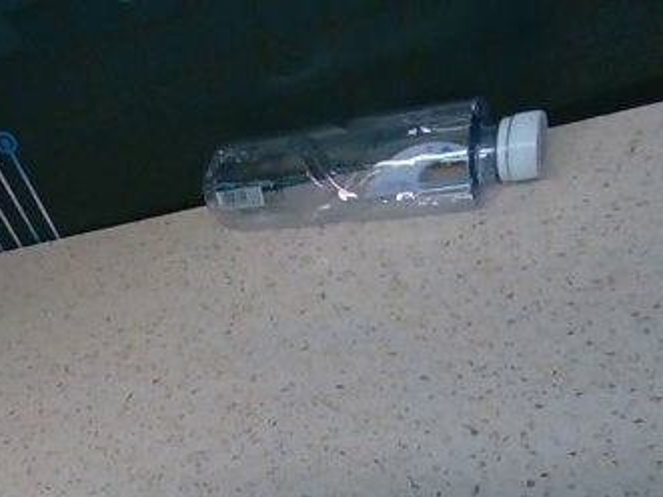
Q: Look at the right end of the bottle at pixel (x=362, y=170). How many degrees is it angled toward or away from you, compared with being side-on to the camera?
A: toward me by 15 degrees
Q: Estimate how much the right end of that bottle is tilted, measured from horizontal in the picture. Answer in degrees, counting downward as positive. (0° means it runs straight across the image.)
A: -9
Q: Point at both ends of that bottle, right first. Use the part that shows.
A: (x=545, y=142) and (x=204, y=194)
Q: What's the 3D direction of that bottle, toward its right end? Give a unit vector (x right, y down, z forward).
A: [0.96, -0.06, -0.28]
